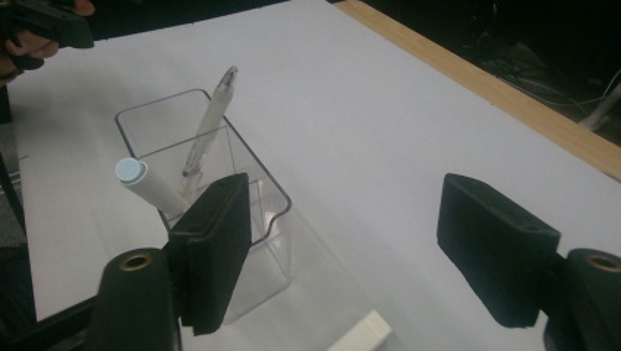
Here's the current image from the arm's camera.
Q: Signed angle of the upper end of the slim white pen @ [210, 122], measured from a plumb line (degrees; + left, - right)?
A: -31
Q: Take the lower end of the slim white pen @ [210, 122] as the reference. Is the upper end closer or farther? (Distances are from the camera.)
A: Closer
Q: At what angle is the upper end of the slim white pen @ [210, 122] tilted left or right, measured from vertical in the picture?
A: 24° right
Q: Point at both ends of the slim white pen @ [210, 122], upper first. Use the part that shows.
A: [235, 66] and [186, 177]
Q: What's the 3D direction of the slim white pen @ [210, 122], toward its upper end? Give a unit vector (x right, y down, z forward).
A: [0.50, -0.72, -0.48]
